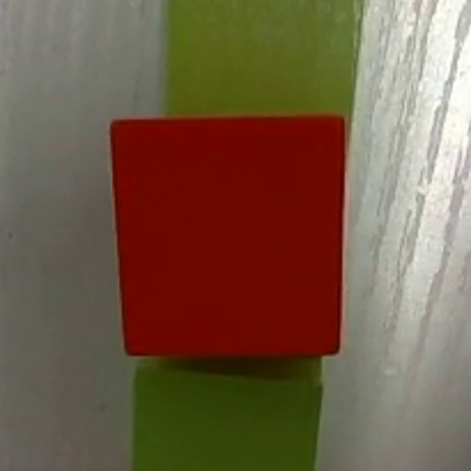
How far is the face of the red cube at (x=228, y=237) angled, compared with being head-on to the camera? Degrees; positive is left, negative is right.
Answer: 6
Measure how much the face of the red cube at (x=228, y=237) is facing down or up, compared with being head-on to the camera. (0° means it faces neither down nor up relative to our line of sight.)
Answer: 4 degrees down
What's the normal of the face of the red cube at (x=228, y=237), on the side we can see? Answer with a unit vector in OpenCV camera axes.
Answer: (-0.10, 0.06, -0.99)
